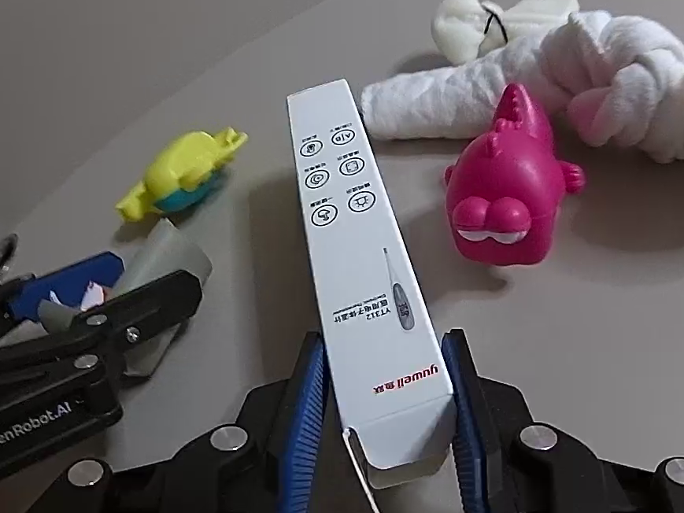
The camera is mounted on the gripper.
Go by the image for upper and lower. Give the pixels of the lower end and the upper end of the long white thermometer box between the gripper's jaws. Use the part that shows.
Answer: (x=417, y=478) and (x=317, y=84)
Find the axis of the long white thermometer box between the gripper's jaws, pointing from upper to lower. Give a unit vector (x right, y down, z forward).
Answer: (0.16, 0.73, -0.67)
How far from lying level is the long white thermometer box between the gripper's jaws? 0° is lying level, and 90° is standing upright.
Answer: 1°
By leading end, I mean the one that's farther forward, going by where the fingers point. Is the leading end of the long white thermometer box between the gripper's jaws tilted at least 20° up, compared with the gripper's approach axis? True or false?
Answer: true
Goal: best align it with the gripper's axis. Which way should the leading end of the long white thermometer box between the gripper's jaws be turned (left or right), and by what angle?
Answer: turn it right by 15°
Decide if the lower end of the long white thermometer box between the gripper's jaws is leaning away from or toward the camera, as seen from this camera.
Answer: toward
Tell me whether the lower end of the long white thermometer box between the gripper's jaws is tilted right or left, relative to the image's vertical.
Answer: right
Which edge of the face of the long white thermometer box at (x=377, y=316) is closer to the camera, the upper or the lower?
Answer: lower
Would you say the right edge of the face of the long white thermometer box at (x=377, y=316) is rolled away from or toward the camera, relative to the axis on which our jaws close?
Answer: toward
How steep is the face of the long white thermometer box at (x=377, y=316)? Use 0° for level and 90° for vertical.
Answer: 9°
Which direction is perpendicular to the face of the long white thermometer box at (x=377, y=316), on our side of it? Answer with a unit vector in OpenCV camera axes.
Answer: (-0.23, -0.64, -0.73)
